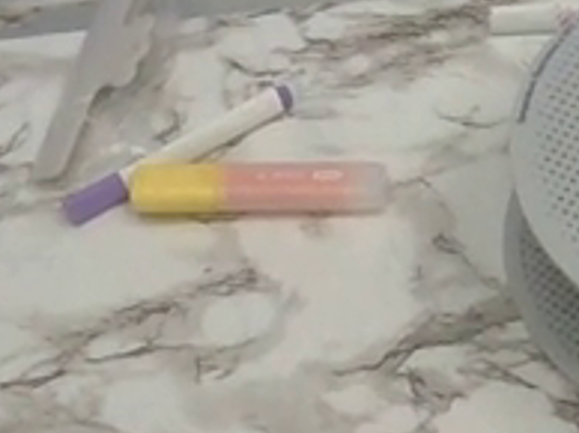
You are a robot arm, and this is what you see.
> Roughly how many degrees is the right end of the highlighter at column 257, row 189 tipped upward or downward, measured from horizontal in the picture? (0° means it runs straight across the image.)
2° upward
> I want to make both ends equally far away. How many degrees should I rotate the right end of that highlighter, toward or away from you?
Turn it 6° away from me
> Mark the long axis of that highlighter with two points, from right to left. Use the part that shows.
column 386, row 186 and column 129, row 193
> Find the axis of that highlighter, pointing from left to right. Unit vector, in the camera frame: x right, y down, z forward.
(1.00, -0.02, -0.09)
